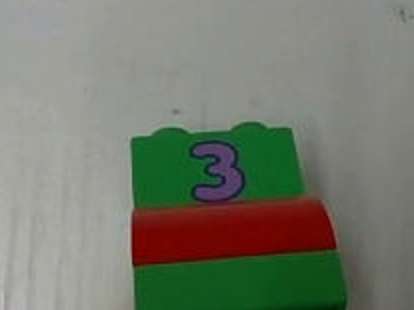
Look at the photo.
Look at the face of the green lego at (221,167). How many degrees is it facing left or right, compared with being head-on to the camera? 0 deg.
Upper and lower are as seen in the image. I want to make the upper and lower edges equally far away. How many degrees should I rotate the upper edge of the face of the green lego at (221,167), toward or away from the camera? Turn it toward the camera by 45 deg.
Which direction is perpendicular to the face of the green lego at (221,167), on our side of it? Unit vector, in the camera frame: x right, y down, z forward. x=-0.02, y=-0.72, z=-0.69
